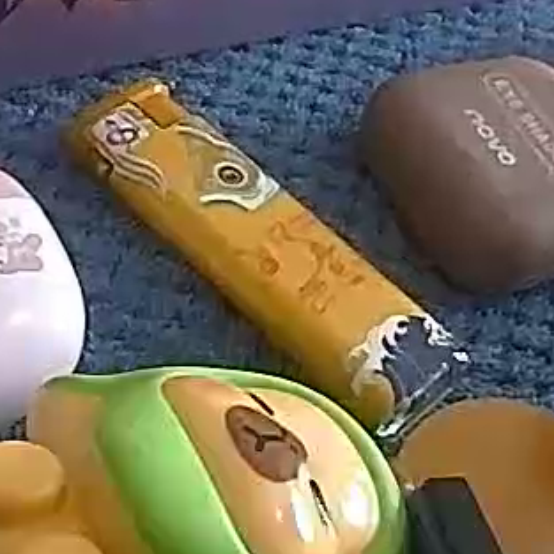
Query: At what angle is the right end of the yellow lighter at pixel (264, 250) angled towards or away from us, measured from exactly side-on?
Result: towards by 21 degrees
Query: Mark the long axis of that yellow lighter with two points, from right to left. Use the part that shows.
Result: (433, 404) and (93, 96)
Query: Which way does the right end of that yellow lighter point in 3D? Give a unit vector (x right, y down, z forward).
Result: x=0.70, y=0.64, z=-0.32
